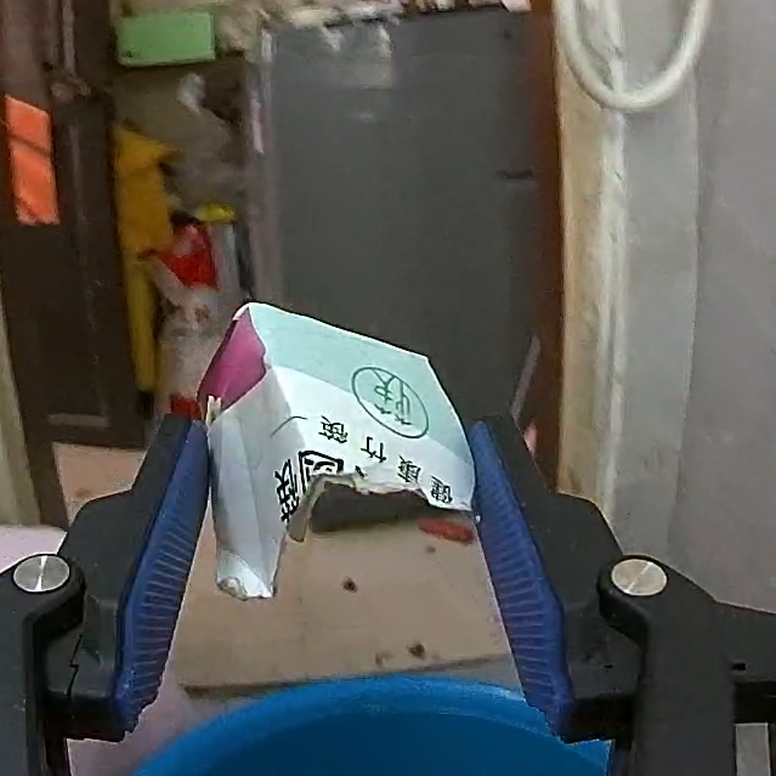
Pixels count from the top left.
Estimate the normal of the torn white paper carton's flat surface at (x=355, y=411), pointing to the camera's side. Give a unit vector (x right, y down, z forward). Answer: [0.43, -0.68, -0.60]
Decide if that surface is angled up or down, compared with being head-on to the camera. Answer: Up.
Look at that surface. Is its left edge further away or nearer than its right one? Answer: Nearer.
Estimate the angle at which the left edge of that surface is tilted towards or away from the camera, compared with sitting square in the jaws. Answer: 22 deg towards.
